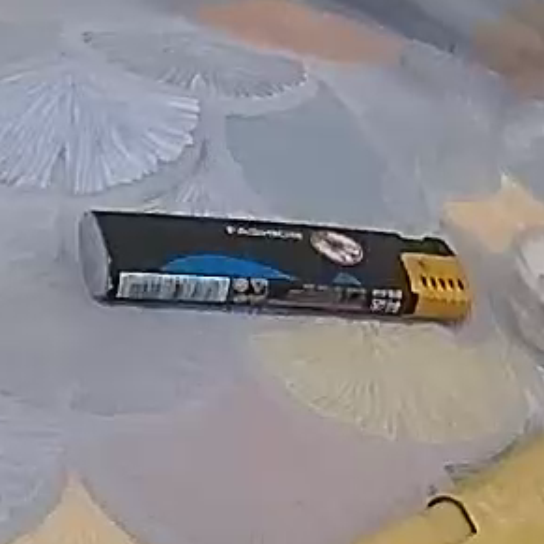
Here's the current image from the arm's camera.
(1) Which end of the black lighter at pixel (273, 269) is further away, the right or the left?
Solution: Right
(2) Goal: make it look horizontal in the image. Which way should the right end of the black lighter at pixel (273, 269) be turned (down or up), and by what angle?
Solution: Turn it up by 5°
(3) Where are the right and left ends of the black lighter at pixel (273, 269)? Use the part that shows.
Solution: (470, 288) and (76, 257)
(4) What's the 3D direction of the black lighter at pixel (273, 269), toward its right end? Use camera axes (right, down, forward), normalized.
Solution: [0.93, 0.06, 0.37]
